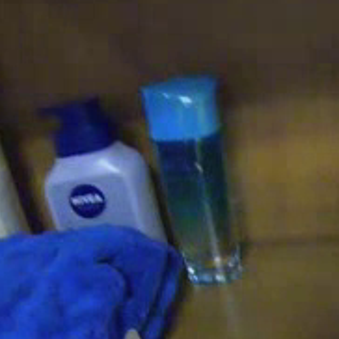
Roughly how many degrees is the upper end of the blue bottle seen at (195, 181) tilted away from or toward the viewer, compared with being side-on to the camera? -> 22 degrees toward the viewer
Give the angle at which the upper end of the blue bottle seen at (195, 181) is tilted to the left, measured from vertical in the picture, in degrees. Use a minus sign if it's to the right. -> 9
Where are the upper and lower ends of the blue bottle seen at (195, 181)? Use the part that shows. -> (181, 77) and (215, 285)
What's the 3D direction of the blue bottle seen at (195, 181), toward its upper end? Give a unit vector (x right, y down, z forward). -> x=-0.18, y=-0.92, z=-0.34
